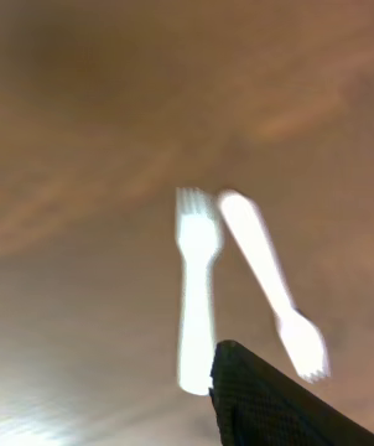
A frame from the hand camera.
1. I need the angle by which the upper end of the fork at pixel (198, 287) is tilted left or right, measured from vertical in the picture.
2 degrees right.
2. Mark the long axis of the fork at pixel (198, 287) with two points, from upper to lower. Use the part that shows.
(201, 188) and (195, 393)
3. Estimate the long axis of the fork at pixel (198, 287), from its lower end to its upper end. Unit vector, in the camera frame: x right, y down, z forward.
x=0.03, y=-1.00, z=0.08
